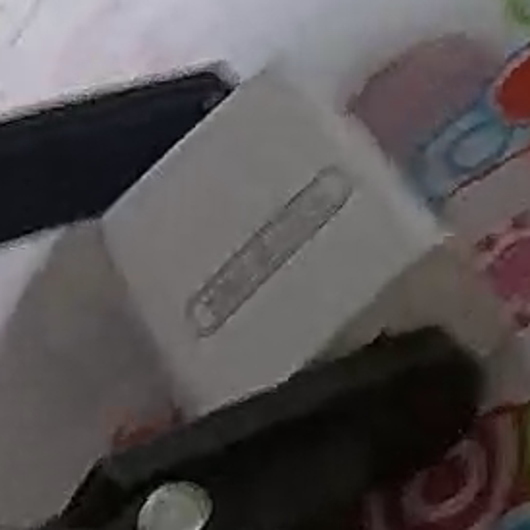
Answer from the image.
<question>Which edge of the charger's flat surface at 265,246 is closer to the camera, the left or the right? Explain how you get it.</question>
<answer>Normal (right, down, forward): (-0.48, -0.49, -0.73)
Result: the right edge</answer>
